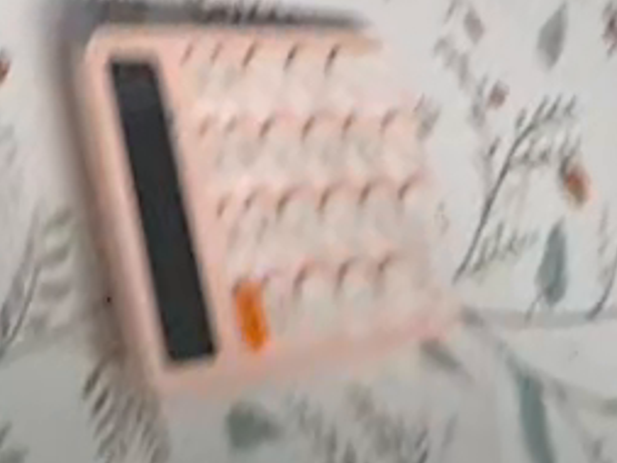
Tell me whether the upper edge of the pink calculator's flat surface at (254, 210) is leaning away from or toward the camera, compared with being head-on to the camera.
Away.
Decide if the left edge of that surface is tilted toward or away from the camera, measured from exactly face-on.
Toward.
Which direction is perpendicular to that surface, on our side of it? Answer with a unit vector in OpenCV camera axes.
[0.77, -0.21, -0.61]
